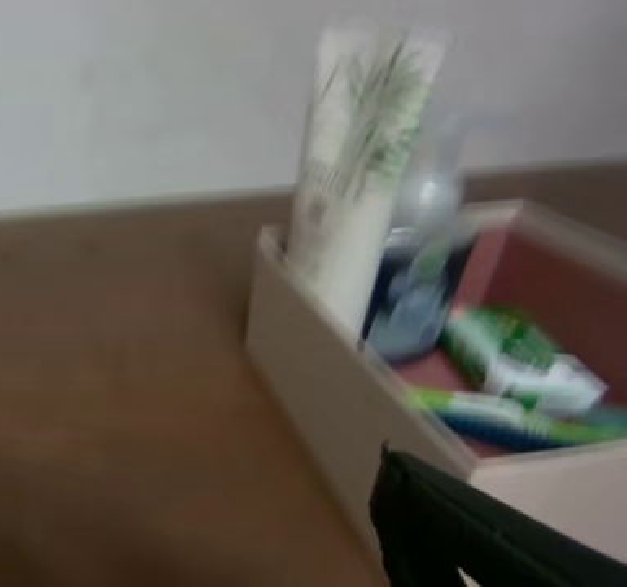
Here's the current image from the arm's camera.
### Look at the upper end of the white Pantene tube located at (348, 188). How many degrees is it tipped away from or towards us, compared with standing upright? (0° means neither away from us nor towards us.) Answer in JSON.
{"direction": "away", "degrees": 6}

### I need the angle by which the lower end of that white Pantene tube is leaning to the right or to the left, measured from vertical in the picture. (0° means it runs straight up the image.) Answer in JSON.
{"direction": "left", "degrees": 11}

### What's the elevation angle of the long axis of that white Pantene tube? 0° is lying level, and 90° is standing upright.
84°

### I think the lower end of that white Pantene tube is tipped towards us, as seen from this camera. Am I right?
no

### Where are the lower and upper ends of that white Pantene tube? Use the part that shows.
(320, 328) and (380, 30)

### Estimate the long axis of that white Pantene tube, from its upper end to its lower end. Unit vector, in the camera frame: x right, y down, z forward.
(-0.16, 0.89, 0.42)

